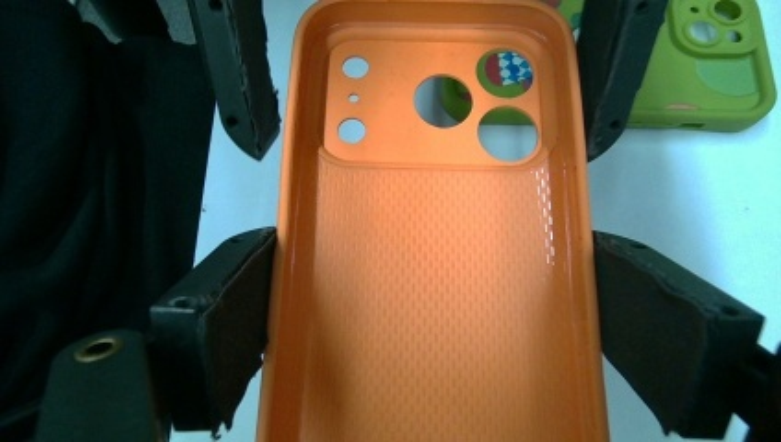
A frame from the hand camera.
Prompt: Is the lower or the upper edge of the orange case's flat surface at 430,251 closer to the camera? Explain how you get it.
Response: Normal (right, down, forward): (-0.01, -0.23, -0.97)
Result: the lower edge

